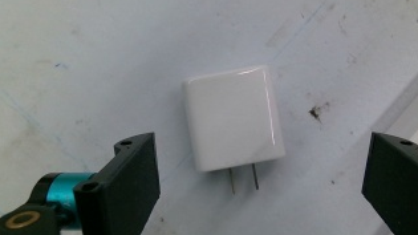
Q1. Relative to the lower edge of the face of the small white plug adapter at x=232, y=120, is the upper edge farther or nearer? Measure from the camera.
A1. farther

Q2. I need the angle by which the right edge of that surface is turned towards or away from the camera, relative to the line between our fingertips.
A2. 0°

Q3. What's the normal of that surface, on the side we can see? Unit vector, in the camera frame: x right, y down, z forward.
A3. [-0.09, -0.15, -0.98]

